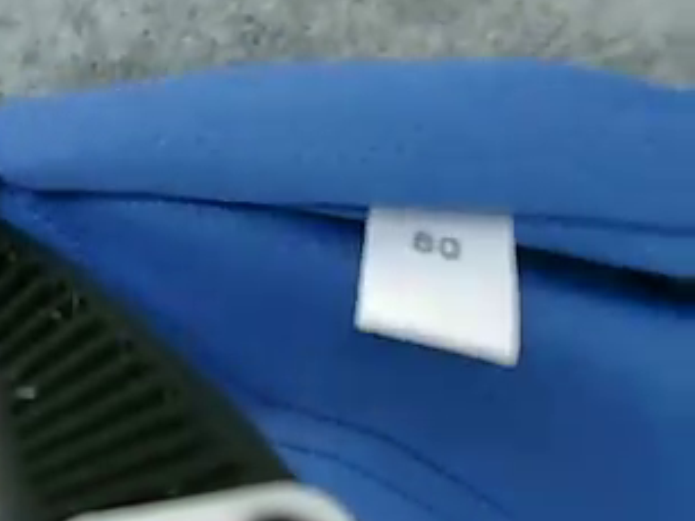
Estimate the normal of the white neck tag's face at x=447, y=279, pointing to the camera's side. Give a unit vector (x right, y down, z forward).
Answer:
[0.13, -0.09, -0.99]
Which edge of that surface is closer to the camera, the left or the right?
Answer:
left
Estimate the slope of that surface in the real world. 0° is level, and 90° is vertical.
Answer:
27°
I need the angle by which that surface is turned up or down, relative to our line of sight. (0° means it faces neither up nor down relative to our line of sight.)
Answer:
up by 5°
